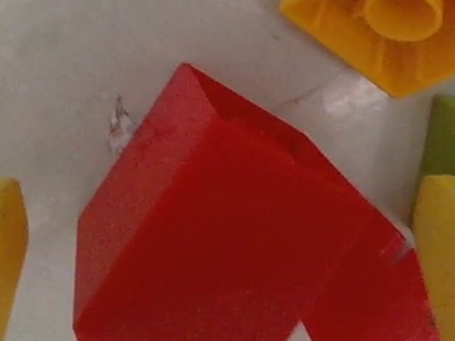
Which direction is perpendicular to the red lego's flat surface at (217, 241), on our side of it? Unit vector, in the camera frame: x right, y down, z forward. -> [0.20, 0.41, -0.89]
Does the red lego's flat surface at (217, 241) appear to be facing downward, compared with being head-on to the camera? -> yes
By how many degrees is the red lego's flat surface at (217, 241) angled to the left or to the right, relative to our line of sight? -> to the right by 12°
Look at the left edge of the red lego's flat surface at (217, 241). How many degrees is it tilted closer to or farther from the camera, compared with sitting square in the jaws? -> closer to the camera by 10°
